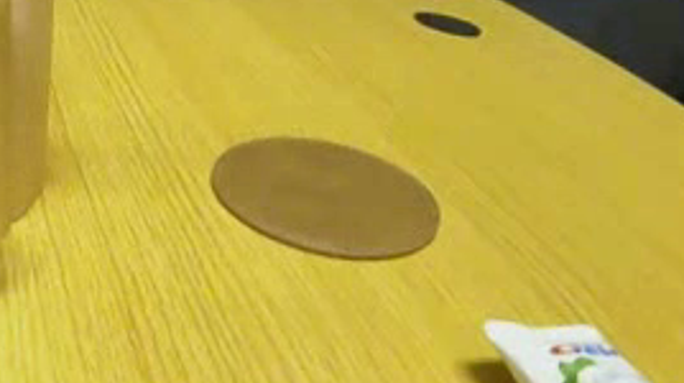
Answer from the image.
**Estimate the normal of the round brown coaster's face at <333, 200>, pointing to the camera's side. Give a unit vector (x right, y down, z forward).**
(0.25, -0.83, -0.49)

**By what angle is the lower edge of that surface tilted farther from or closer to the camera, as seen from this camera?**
Closer by 59°.

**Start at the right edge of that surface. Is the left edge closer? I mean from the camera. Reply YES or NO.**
YES

